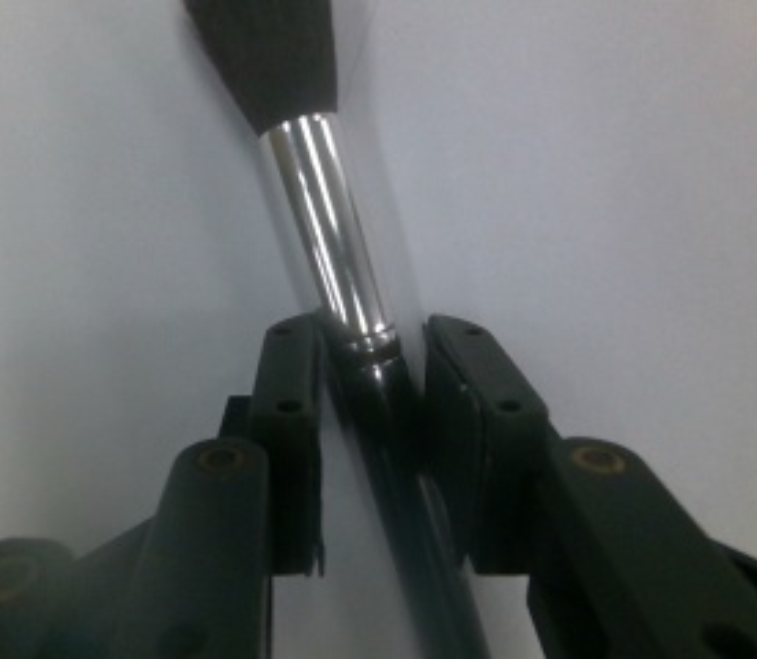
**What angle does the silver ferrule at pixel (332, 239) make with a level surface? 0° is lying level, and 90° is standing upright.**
1°

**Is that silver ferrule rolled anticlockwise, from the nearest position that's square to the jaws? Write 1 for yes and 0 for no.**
1

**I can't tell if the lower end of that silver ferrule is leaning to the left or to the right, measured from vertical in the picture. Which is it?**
Right

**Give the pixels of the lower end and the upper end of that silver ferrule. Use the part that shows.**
(368, 354) and (294, 119)

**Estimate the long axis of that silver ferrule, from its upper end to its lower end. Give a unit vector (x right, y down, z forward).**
x=0.30, y=0.95, z=0.07

